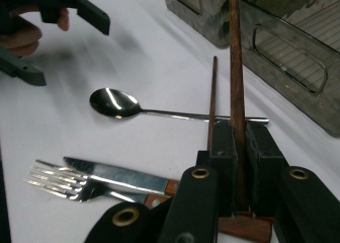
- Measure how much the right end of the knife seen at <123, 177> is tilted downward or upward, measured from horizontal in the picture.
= Downward by 15 degrees
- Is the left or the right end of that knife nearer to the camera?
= The right end
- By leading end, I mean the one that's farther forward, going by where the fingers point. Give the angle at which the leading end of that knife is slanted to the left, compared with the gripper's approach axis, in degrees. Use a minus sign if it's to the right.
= 74
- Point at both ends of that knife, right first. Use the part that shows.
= <176, 191> and <62, 161>
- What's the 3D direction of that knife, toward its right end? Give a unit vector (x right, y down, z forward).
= [0.89, 0.16, -0.42]
